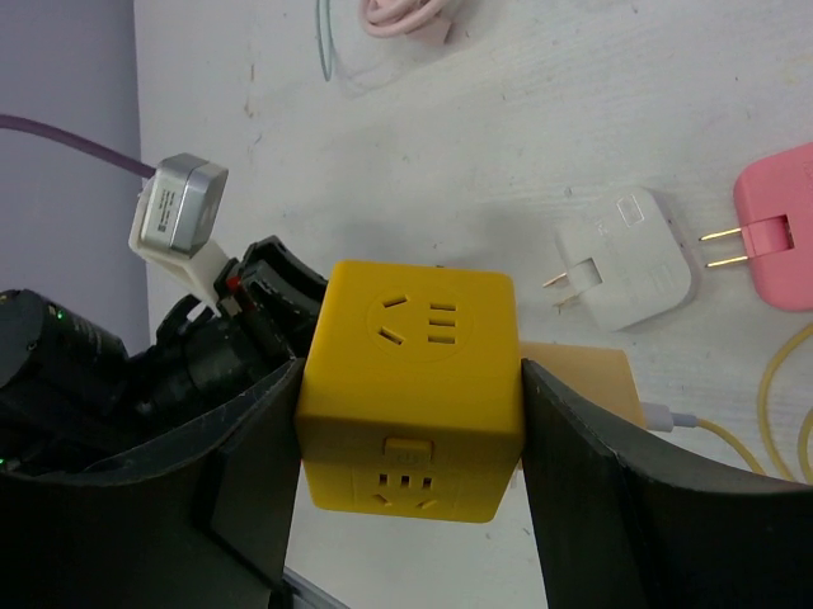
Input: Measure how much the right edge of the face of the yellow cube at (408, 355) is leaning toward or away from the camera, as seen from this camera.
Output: 3 degrees away
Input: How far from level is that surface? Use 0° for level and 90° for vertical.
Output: 61 degrees
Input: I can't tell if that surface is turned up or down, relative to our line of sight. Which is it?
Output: Up
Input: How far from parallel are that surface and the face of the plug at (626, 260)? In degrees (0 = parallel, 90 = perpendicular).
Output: 62 degrees
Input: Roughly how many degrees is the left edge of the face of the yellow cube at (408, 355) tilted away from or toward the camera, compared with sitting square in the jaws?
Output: 3 degrees toward
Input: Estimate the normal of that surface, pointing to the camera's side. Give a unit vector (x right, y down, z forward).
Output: [0.04, -0.66, -0.75]
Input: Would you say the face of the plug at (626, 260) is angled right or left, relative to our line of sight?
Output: Left
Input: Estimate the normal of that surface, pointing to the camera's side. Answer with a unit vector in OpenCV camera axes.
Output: [-0.71, 0.05, -0.70]
